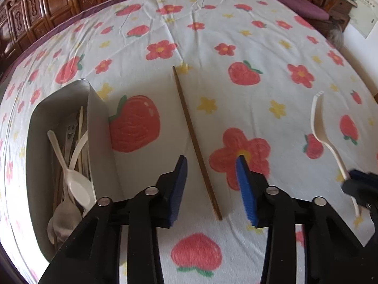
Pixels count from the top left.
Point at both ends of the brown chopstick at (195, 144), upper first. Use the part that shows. (173, 66) and (220, 220)
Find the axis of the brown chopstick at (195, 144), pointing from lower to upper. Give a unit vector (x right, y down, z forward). [-0.25, -0.90, 0.35]
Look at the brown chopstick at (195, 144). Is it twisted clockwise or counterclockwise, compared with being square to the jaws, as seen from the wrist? CCW
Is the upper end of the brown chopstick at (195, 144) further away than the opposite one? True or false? true
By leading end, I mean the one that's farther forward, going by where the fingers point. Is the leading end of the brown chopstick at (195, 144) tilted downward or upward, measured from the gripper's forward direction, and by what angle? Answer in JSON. {"direction": "up", "degrees": 47}
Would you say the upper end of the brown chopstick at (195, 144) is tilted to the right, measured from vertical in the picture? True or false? false
